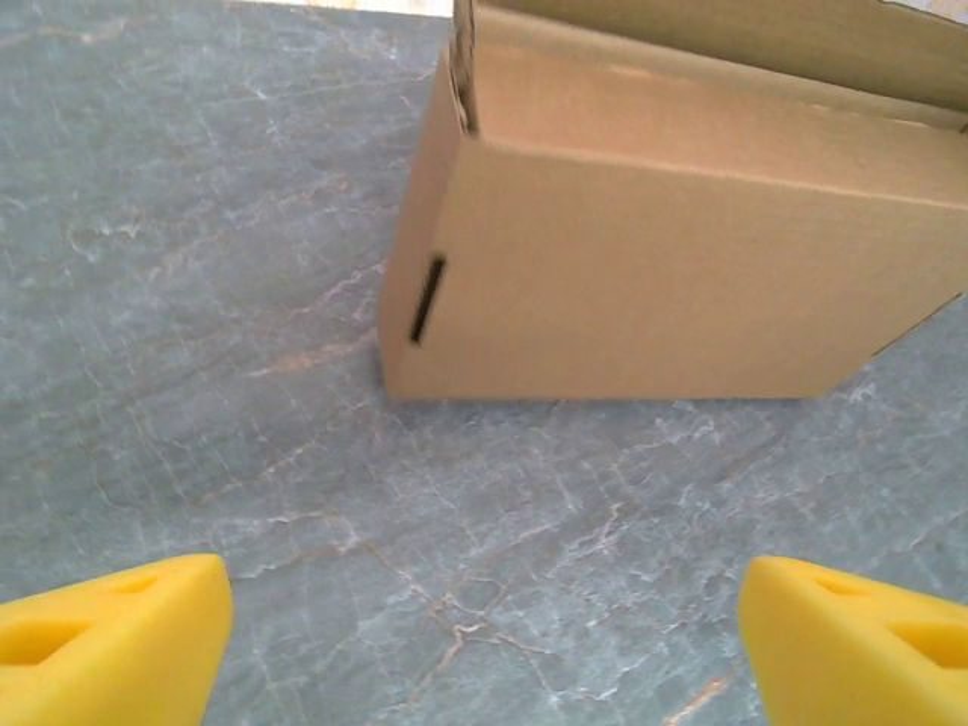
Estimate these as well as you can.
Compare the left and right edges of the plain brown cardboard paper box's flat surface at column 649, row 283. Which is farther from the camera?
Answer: right
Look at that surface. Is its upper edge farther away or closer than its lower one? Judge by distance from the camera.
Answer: closer
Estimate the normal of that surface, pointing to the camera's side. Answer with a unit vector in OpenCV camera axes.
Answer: [0.14, 0.85, -0.51]
